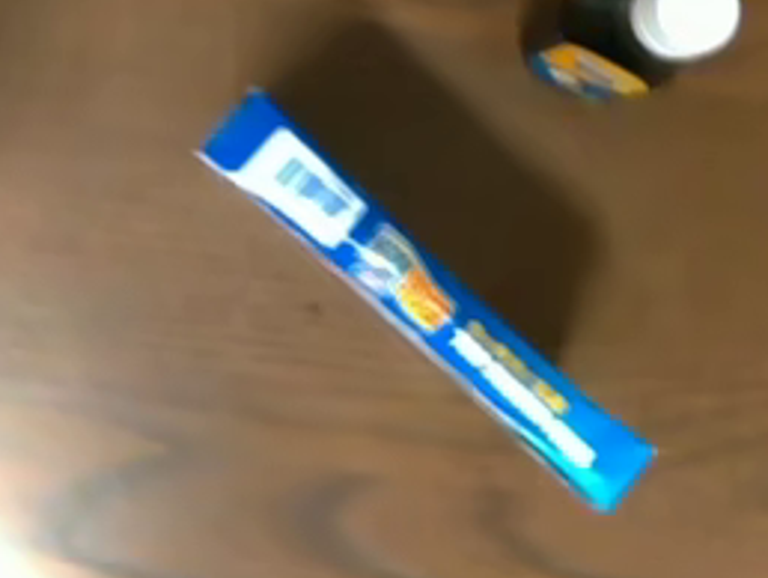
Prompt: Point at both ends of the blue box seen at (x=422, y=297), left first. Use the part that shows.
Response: (x=227, y=119) and (x=629, y=486)

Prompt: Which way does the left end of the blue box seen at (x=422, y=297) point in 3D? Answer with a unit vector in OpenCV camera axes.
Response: (-0.73, -0.66, -0.18)

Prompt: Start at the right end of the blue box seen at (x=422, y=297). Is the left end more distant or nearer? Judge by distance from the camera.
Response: Nearer.

